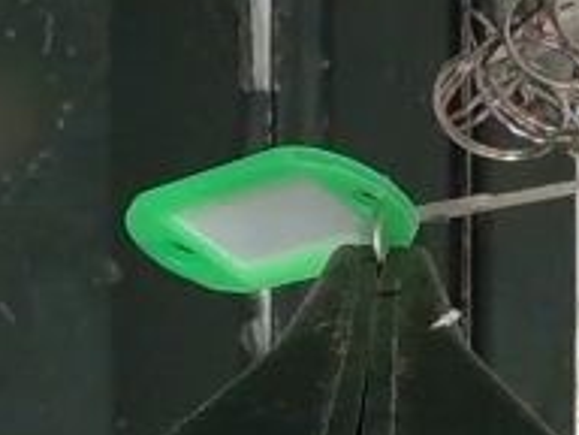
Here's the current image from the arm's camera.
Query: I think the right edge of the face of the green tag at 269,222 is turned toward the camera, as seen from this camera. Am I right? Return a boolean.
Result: True
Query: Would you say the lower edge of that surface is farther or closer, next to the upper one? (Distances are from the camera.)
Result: Farther.
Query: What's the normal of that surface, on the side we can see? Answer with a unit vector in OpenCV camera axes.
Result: [-0.39, 0.74, -0.55]
